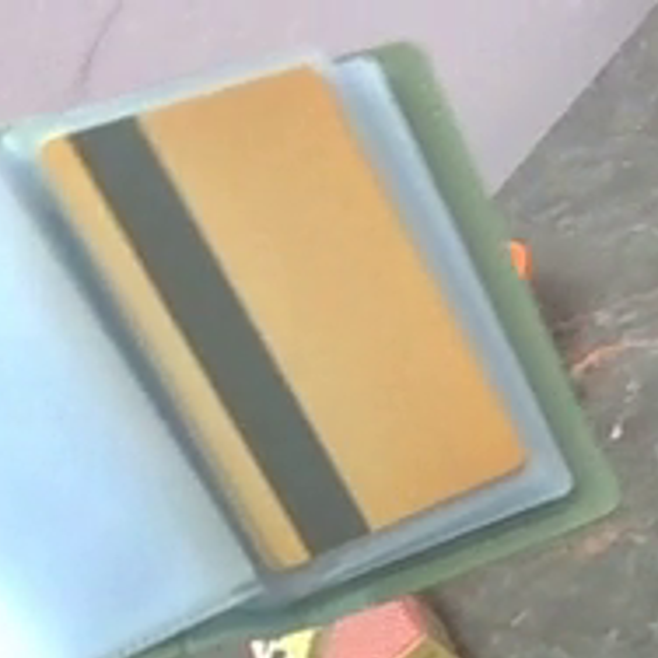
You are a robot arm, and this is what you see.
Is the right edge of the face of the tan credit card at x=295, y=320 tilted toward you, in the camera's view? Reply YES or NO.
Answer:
NO
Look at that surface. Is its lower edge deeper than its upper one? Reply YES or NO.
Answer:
NO
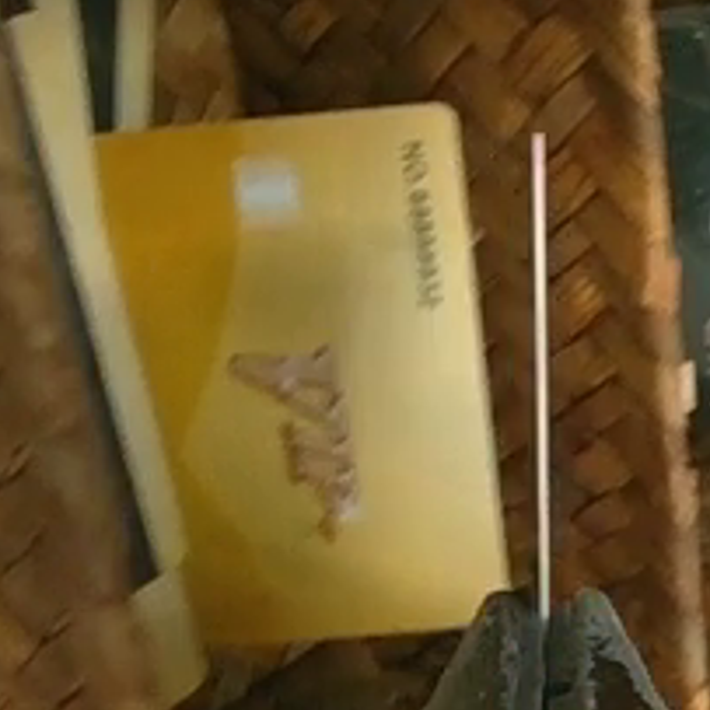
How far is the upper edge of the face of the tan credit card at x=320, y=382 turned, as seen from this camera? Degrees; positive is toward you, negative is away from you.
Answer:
23
